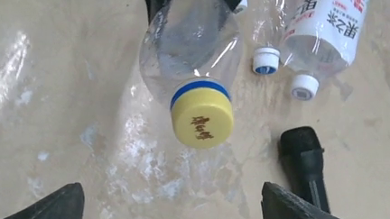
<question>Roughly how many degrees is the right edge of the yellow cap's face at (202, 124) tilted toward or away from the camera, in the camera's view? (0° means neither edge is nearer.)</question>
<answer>away from the camera by 8 deg</answer>
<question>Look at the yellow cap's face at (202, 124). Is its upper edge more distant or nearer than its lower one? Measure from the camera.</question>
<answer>nearer</answer>
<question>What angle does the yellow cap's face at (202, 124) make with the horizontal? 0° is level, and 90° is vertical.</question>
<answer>58 deg</answer>
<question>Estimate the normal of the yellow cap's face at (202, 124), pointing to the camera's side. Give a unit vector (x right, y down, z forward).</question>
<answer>x=0.09, y=0.60, z=-0.80</answer>
